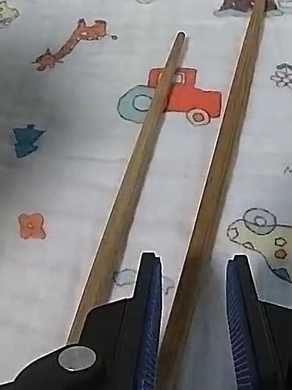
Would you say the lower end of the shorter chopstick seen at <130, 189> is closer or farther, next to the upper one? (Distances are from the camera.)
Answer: Closer.
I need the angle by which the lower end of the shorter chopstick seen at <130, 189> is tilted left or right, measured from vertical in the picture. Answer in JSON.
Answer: {"direction": "left", "degrees": 18}
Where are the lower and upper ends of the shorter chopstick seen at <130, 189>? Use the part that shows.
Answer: <79, 346> and <184, 32>
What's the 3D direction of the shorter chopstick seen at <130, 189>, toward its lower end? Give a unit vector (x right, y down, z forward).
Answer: [-0.26, 0.84, -0.48]
